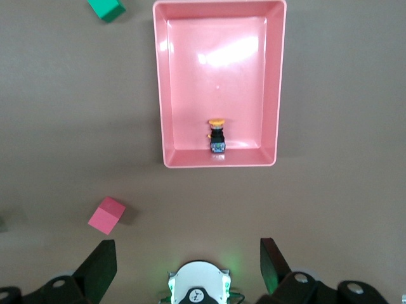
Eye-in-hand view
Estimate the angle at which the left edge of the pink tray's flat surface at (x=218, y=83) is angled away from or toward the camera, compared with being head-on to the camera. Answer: 3° toward
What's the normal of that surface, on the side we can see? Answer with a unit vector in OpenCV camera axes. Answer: [0.00, 0.32, -0.95]
